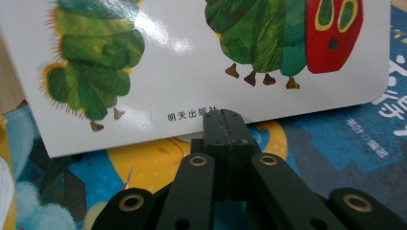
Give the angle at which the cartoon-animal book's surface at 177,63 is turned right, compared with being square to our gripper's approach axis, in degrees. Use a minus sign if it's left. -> 2
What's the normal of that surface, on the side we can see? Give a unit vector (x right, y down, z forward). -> x=0.04, y=0.17, z=-0.98
